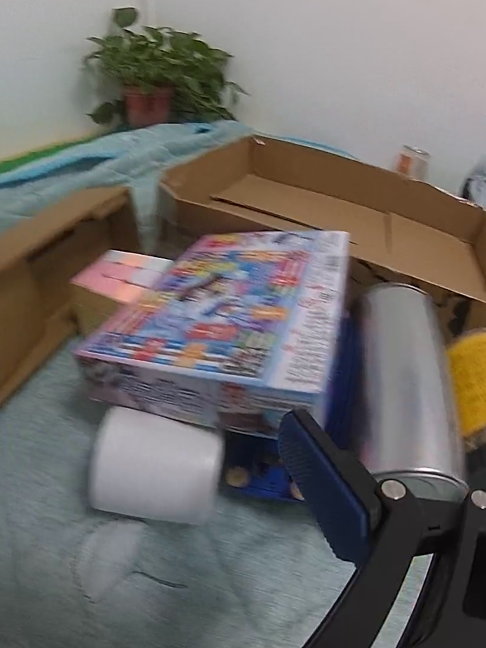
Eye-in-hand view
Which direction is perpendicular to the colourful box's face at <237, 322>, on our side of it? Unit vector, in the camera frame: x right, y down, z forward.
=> (-0.05, -0.80, -0.60)
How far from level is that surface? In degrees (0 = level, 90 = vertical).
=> 13 deg.
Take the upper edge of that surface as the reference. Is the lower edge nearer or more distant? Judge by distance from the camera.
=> Nearer.
